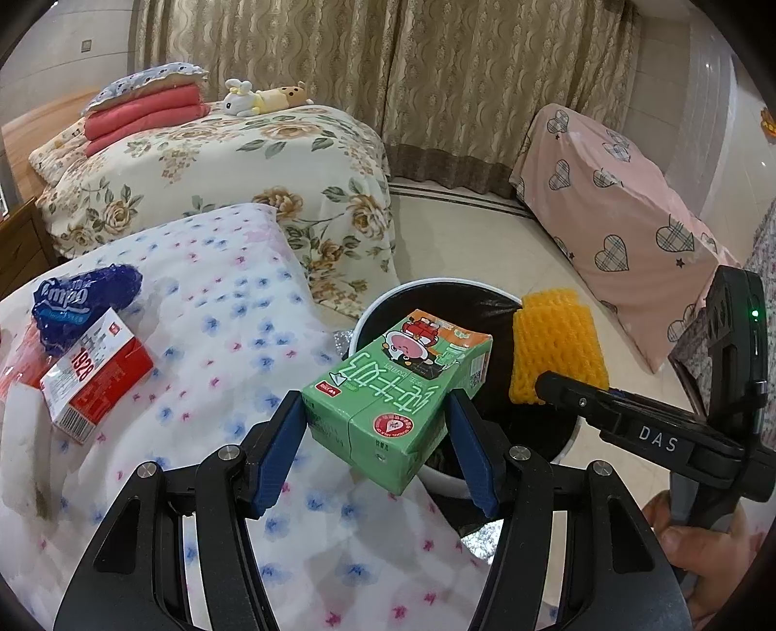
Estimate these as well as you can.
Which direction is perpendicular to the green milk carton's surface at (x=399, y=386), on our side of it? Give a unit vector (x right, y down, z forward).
x=0.08, y=-0.85, z=-0.53
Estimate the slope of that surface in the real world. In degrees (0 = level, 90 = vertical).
13°
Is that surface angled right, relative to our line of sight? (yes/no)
yes
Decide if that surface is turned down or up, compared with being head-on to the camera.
up
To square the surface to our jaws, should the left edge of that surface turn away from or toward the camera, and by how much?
turn it away from the camera by 2°
